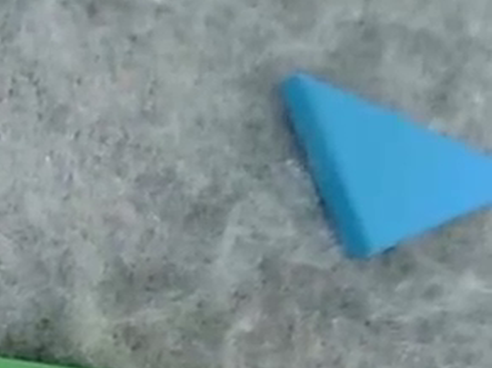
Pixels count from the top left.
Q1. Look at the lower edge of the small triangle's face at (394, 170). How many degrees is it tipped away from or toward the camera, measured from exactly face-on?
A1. 12 deg toward

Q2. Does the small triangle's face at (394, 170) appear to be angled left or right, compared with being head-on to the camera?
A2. right

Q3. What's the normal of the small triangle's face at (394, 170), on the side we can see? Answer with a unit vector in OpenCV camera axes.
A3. [0.42, -0.17, -0.89]

